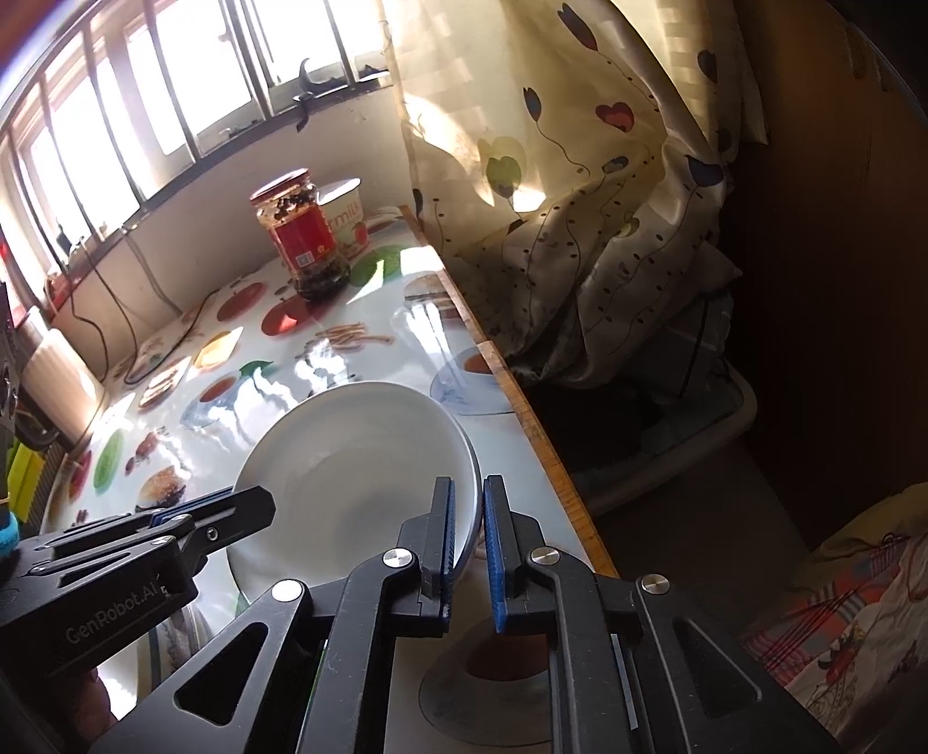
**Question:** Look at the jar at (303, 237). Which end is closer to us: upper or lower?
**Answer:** Upper.

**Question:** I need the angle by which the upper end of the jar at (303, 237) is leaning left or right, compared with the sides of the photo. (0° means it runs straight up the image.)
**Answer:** 24° left.

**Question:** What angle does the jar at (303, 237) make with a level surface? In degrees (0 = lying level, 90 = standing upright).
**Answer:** 88°.

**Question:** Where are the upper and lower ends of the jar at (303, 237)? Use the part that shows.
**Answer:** (277, 178) and (331, 296)

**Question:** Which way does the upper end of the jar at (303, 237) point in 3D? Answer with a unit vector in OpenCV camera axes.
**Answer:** [-0.20, -0.69, -0.70]

